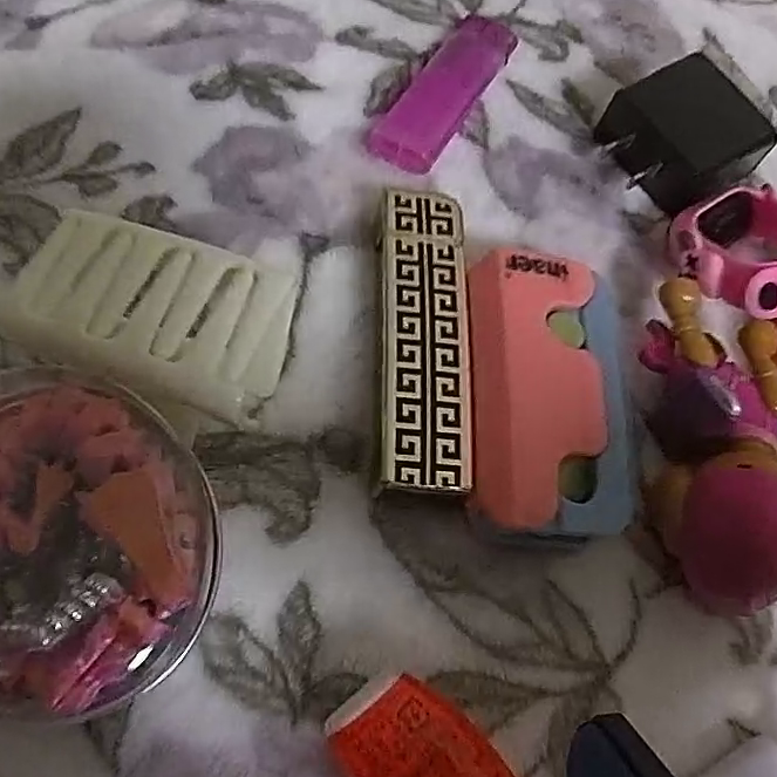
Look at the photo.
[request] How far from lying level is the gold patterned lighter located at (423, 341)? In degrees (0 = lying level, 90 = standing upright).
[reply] 2 deg
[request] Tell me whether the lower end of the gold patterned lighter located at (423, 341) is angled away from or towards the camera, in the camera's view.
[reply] Towards
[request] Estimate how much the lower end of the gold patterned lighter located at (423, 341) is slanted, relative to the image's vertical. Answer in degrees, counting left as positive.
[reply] -2
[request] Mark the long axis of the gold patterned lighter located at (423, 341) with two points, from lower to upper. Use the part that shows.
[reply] (426, 494) and (415, 189)
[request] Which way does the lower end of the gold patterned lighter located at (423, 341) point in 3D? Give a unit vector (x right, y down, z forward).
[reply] [0.00, 0.90, -0.43]
